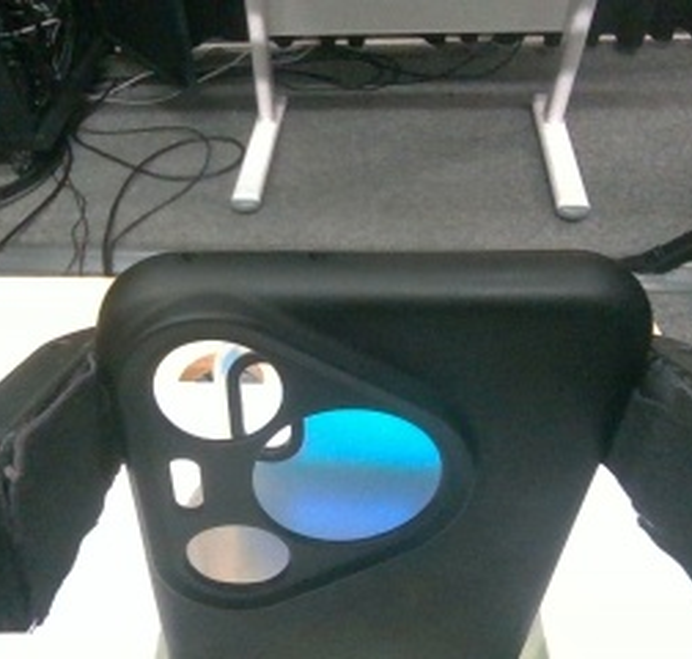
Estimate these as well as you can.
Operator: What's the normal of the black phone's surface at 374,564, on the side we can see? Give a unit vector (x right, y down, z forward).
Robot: [0.07, 0.43, -0.90]
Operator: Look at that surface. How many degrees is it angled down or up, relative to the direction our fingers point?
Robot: 8 degrees down
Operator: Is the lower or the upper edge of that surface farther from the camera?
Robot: lower
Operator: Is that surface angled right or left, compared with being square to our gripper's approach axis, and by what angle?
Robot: 0 degrees
